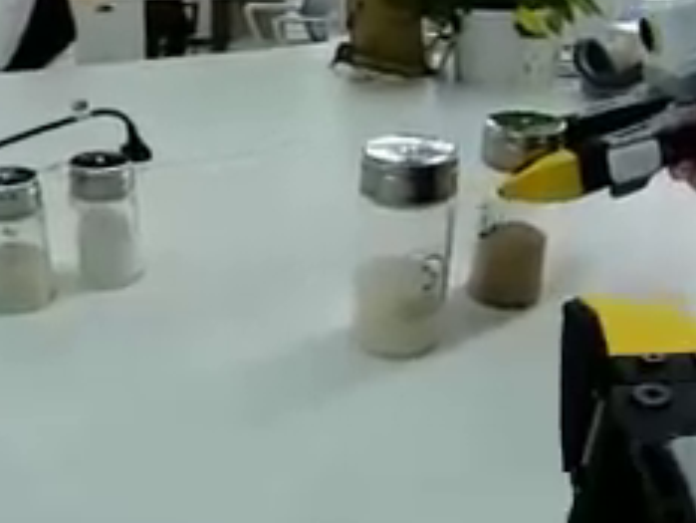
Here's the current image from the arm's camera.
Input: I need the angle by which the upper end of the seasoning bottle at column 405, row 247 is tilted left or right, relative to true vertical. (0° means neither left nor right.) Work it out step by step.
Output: Ends: upper column 411, row 136; lower column 394, row 356
Axis, lower to upper (right, down, forward): (0.03, -0.89, -0.45)
Up: (0.04, -0.88, -0.48)
Result: 1 deg left
